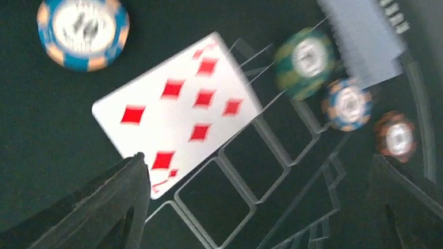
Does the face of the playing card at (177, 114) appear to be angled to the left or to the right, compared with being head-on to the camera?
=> To the right.
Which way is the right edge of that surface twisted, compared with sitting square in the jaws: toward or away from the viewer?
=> Away from the viewer.
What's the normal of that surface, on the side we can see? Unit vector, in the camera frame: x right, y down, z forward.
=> x=0.42, y=0.01, z=-0.91
